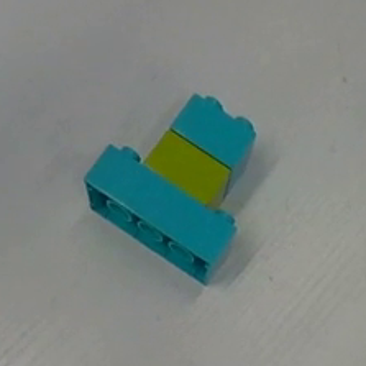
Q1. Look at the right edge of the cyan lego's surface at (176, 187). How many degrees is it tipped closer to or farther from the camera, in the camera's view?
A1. farther by 4 degrees

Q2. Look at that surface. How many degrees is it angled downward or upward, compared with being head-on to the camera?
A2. up by 25 degrees

